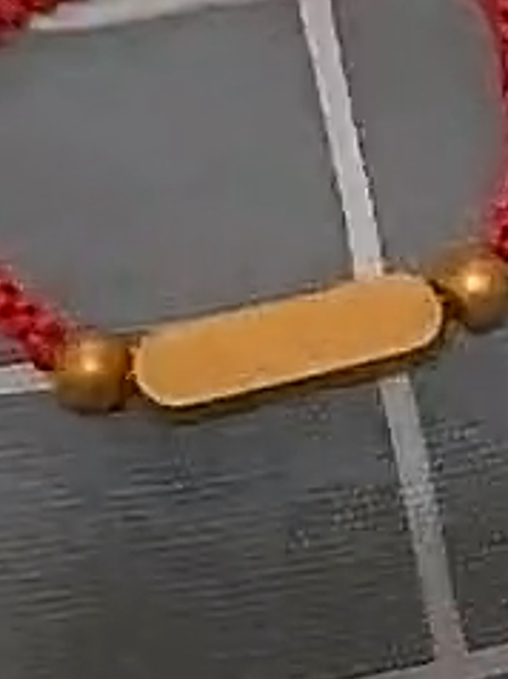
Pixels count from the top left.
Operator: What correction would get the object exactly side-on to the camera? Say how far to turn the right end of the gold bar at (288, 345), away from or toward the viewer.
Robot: turn it toward the viewer by 3°
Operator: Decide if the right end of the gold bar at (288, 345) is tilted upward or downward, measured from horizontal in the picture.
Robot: upward
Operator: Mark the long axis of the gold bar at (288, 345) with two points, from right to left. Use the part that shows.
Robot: (445, 306) and (131, 380)
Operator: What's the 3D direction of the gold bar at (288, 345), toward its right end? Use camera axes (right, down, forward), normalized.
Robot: (0.97, -0.23, 0.04)
